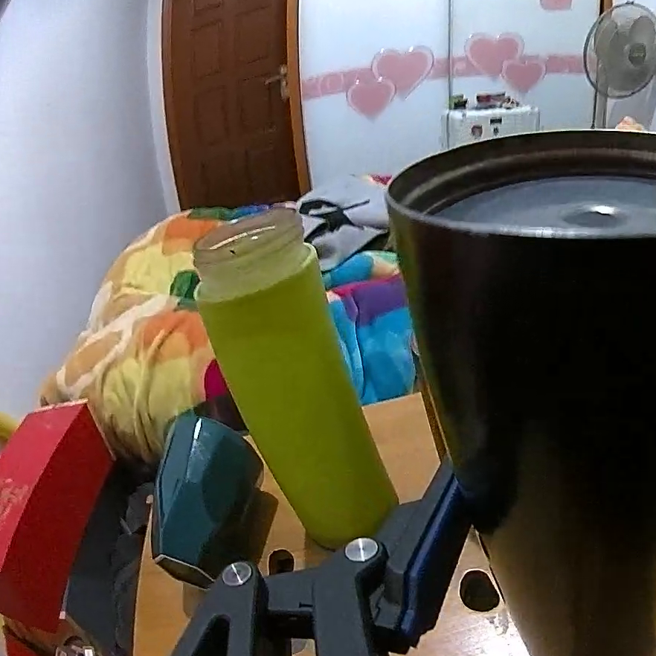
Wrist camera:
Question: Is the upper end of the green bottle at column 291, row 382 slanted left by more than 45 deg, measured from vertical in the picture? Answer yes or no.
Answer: No.

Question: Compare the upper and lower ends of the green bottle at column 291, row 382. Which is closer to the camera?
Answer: The upper end.

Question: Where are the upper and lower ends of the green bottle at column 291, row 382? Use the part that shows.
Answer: column 244, row 217 and column 364, row 538

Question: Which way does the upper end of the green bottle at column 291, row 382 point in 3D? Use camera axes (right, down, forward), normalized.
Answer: x=-0.26, y=-0.88, z=-0.40

